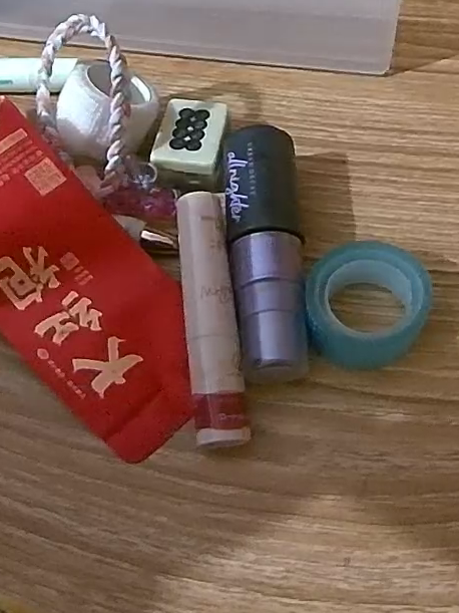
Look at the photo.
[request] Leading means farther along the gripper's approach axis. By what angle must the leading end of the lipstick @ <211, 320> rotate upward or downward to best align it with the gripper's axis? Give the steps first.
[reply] Ends: upper <200, 191>; lower <223, 447>
Axis, lower to upper (right, down, forward): (-0.09, -0.93, 0.35)
Fingers: (-0.02, -0.67, 0.75)
Result: Turn it downward by 28°
